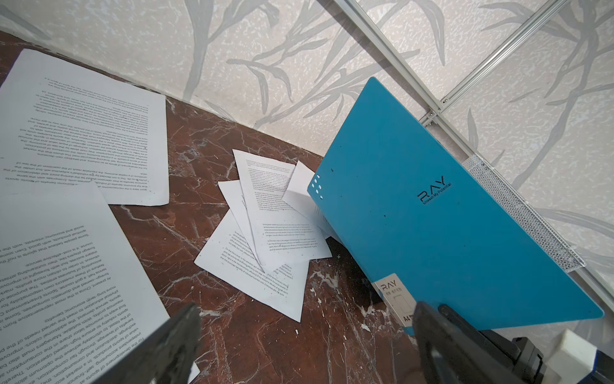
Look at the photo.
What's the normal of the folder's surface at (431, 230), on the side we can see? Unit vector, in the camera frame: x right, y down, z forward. (-0.79, 0.25, -0.56)
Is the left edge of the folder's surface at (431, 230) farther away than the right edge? yes
